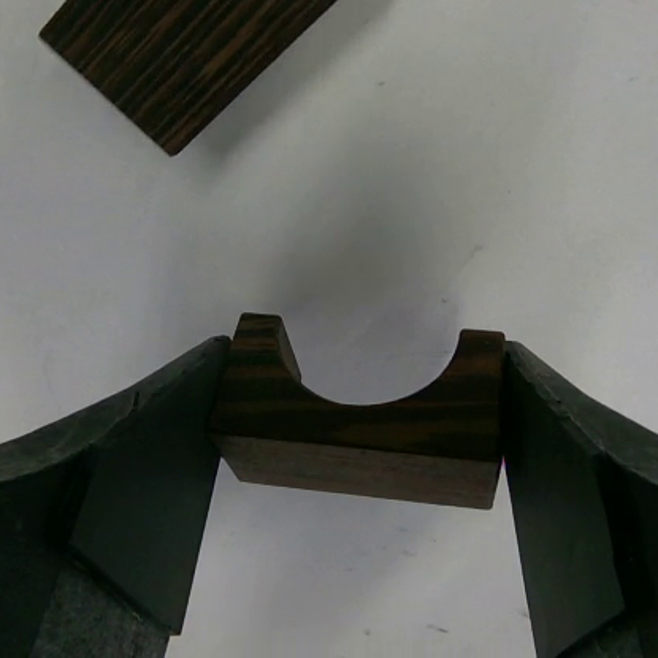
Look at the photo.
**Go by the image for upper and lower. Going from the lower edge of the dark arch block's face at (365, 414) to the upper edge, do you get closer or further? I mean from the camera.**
further

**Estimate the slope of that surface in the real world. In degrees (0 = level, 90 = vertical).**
66 degrees

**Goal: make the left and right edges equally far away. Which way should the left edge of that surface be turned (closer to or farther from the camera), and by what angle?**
turn it 6 degrees closer to the camera

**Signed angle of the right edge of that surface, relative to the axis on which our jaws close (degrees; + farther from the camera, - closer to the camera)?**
-4

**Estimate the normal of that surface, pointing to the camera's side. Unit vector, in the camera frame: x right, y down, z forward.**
x=-0.15, y=-0.51, z=-0.85

